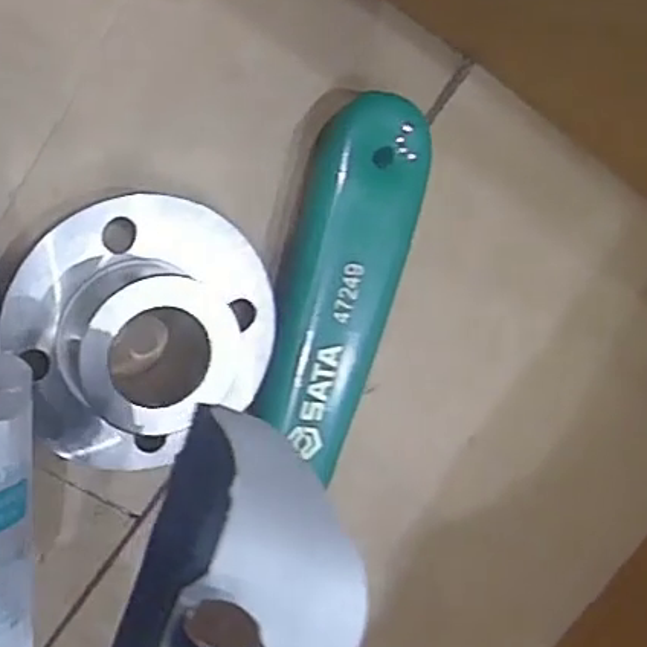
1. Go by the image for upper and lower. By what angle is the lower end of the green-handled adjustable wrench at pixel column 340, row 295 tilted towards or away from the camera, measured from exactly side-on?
3 degrees away from the camera.
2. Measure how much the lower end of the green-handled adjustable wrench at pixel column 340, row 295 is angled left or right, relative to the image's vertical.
15 degrees left.
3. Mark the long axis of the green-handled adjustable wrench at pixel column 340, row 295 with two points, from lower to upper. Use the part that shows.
column 291, row 475 and column 391, row 92
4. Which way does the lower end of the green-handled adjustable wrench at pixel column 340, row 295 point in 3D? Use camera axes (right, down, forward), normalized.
[-0.21, 0.97, 0.09]
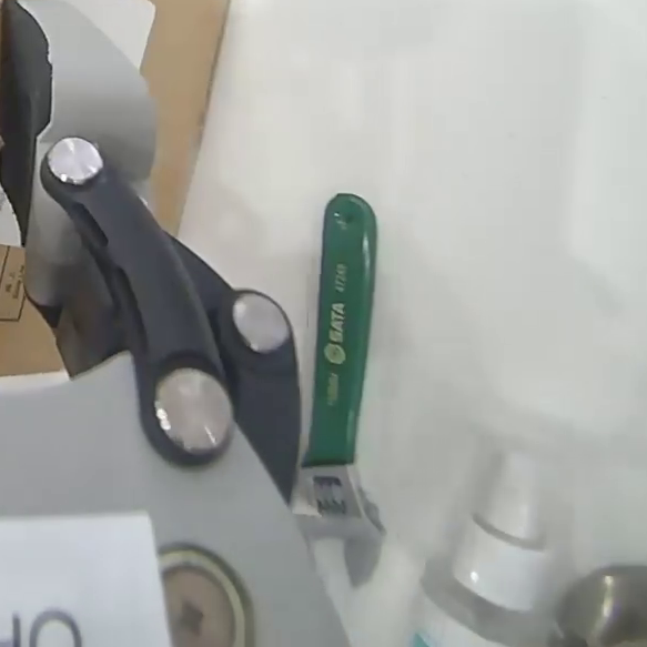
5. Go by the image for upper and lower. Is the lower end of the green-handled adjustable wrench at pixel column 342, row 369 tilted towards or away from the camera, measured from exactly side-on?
Away from the camera.
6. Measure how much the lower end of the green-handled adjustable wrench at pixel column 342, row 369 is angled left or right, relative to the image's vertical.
4 degrees left.
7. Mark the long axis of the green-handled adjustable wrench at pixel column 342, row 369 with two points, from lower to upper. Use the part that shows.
column 323, row 574 and column 349, row 194
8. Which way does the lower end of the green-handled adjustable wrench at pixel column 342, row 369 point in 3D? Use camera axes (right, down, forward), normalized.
[-0.13, 0.98, 0.14]
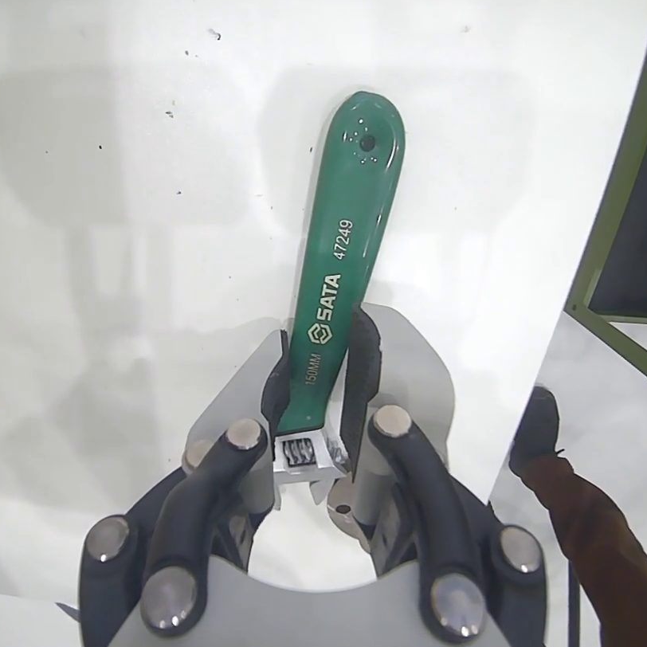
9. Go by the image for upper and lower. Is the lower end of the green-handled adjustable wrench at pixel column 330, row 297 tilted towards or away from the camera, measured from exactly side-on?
Away from the camera.
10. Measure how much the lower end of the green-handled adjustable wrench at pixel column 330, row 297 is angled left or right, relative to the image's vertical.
13 degrees left.
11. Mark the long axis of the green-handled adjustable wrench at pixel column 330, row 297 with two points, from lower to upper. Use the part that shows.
column 287, row 484 and column 376, row 94
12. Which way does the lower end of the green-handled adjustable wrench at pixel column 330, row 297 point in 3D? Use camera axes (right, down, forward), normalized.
[-0.20, 0.89, 0.40]
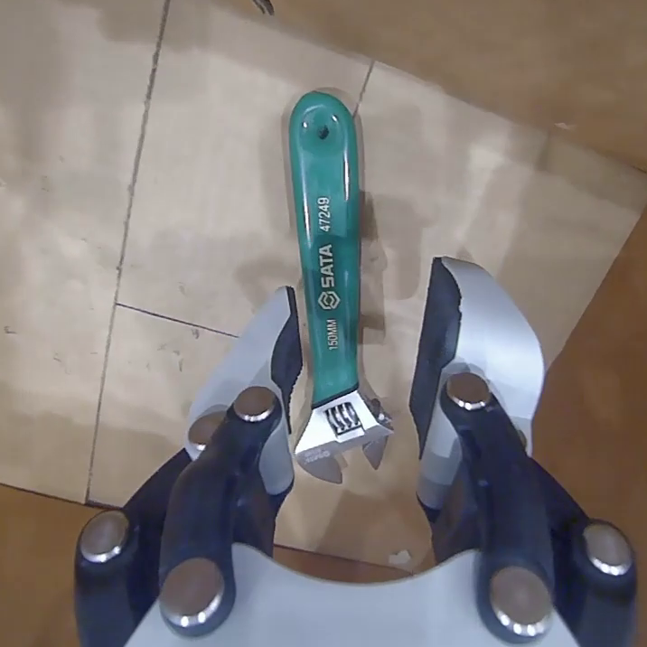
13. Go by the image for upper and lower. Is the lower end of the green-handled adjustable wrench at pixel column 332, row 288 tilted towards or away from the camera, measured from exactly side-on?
Away from the camera.
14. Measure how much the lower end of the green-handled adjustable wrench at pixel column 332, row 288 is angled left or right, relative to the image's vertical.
4 degrees right.
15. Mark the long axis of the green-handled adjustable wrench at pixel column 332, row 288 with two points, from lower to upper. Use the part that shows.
column 347, row 481 and column 317, row 91
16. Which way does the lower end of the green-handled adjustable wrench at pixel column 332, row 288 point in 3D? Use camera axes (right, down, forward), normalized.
[0.08, 0.90, 0.43]
